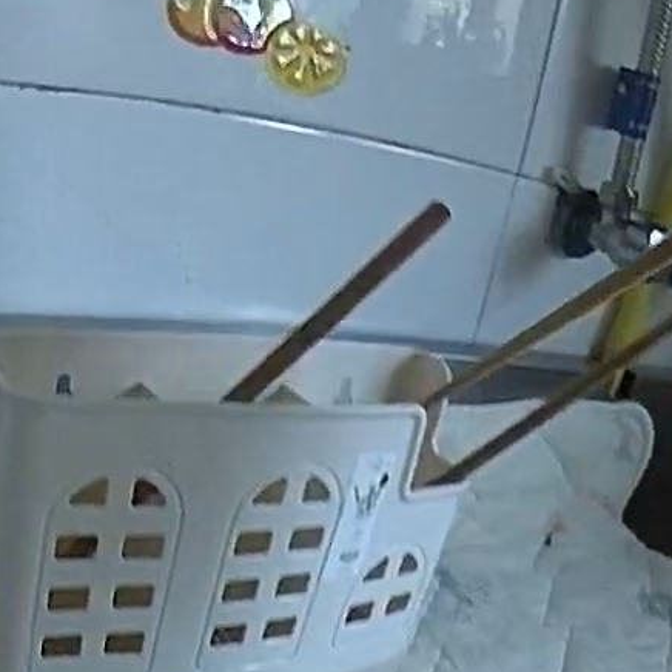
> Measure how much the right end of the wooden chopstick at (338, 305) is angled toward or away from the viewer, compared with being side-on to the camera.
toward by 8°
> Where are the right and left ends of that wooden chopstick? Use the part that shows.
(446, 205) and (230, 406)
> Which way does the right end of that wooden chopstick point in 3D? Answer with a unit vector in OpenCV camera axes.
x=0.72, y=-0.67, z=-0.17
